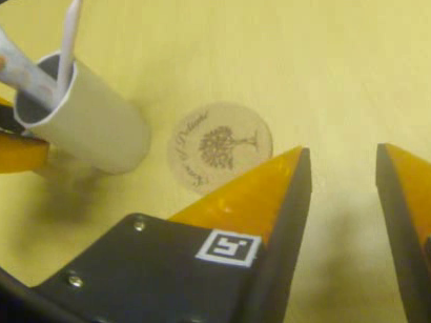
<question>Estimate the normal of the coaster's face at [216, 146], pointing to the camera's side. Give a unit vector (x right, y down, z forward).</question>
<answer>(-0.42, -0.31, -0.85)</answer>
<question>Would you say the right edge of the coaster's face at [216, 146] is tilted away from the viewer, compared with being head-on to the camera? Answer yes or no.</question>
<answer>No.</answer>
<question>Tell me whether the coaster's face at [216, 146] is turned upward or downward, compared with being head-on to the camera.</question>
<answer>Up.</answer>
